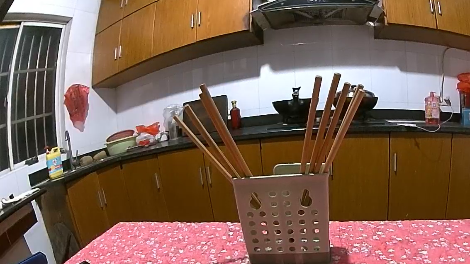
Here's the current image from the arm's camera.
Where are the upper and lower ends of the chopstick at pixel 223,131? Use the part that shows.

200,85 and 248,178

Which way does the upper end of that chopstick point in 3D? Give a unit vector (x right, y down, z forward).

(-0.46, -0.86, -0.23)

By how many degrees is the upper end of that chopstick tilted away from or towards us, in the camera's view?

towards by 13 degrees

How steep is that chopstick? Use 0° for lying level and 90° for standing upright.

66 degrees

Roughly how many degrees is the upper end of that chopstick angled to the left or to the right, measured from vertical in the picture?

left by 28 degrees

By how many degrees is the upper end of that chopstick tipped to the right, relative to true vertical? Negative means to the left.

-22

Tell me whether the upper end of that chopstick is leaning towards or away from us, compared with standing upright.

towards

